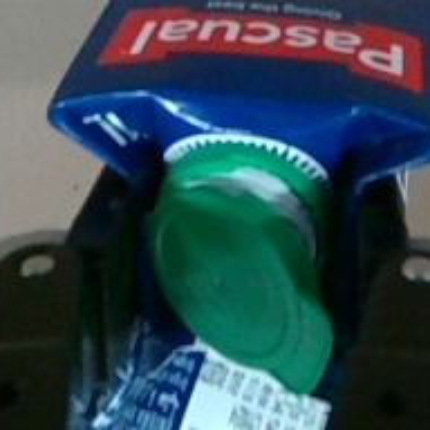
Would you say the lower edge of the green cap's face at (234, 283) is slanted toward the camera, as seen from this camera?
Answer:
no
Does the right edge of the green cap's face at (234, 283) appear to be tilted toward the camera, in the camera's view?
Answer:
yes
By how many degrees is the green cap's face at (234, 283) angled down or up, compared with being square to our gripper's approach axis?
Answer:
down by 6°
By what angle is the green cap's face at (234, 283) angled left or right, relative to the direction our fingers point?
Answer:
left by 22°
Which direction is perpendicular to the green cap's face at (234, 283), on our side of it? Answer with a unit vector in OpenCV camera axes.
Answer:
x=-0.45, y=0.47, z=-0.76
